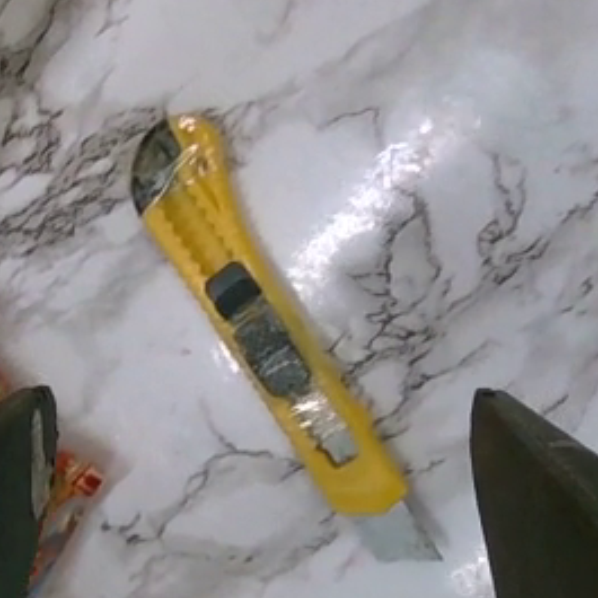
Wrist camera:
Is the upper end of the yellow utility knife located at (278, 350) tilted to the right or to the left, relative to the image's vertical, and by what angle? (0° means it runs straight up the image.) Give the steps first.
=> Ends: upper (141, 134); lower (419, 570)
Result: 33° to the left
